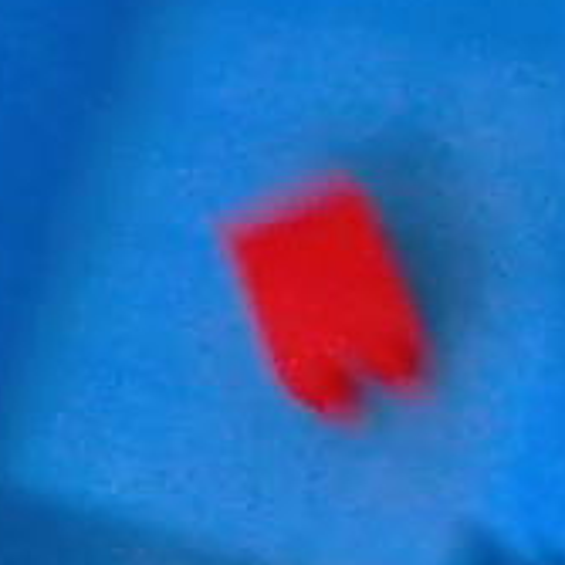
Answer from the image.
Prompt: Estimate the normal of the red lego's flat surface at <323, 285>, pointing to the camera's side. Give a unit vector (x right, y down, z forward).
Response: [-0.24, -0.28, -0.93]

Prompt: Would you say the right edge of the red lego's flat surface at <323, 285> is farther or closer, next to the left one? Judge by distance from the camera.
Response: closer

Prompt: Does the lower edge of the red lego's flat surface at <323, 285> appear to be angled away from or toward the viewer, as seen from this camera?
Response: toward

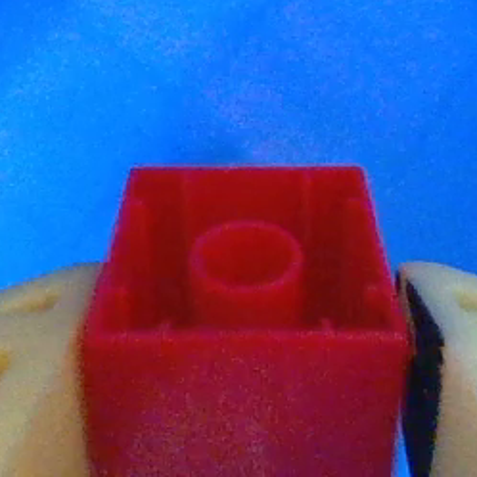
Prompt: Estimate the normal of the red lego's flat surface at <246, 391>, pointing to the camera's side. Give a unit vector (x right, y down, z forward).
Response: [0.02, 0.61, -0.80]

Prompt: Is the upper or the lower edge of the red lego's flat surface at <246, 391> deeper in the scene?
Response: lower

